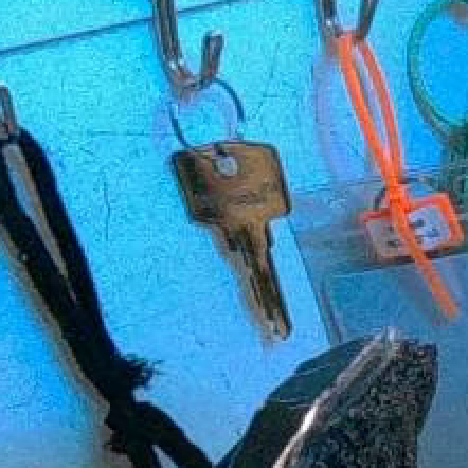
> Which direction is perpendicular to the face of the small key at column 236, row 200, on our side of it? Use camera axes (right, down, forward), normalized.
[0.22, 0.36, -0.91]
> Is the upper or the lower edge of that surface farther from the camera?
The lower edge
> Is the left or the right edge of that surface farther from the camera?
The right edge
